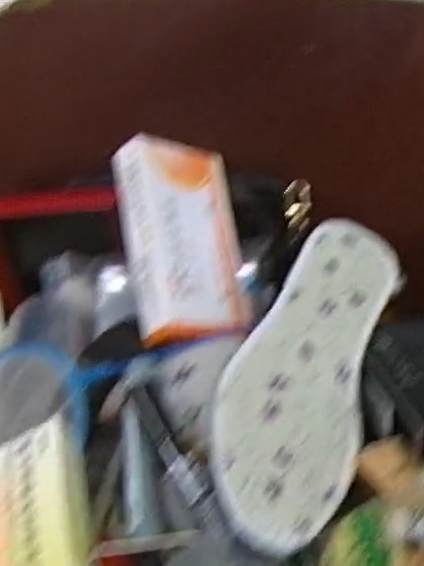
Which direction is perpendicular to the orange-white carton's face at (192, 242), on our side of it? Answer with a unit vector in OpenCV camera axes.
(0.69, -0.36, -0.63)
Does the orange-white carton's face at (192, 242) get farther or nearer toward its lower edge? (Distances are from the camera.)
nearer
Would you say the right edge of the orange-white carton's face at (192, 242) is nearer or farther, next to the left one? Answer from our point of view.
farther
